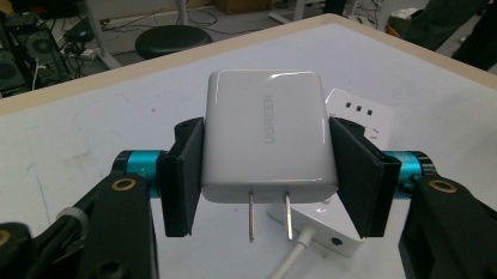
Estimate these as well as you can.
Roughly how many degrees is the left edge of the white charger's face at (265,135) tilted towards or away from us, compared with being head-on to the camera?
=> 5 degrees towards
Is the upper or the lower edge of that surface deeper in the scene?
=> upper
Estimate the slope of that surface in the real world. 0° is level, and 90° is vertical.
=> 17 degrees
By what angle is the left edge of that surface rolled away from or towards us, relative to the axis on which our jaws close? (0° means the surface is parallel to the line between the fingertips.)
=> 0 degrees
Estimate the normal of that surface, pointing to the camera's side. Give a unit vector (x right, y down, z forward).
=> [0.02, -0.49, -0.87]
